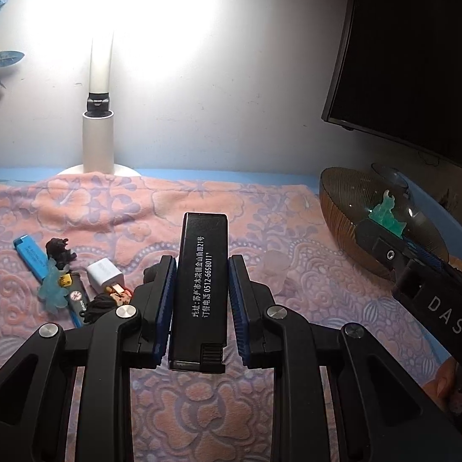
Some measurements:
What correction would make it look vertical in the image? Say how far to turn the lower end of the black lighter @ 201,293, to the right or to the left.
Turn it right by 2 degrees.
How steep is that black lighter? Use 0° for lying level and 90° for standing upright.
10 degrees.
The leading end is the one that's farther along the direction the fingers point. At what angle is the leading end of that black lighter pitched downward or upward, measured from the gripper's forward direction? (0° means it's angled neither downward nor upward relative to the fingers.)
Up by 28 degrees.
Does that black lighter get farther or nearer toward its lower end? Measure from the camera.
Nearer.
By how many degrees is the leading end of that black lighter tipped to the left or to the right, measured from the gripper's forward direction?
Right by 3 degrees.
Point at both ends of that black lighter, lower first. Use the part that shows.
197,372 and 204,212
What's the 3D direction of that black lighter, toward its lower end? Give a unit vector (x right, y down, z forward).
[0.04, 0.78, -0.63]
